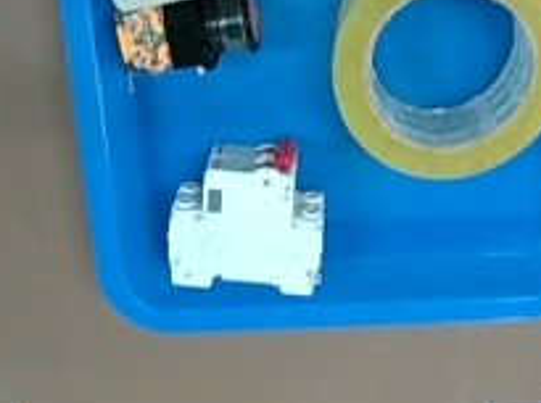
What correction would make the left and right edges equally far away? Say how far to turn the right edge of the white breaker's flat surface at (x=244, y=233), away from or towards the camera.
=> Turn it away from the camera by 5°.
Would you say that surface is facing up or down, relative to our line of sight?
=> Down.
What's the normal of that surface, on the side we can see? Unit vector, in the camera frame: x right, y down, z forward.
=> (-0.05, 0.38, -0.93)
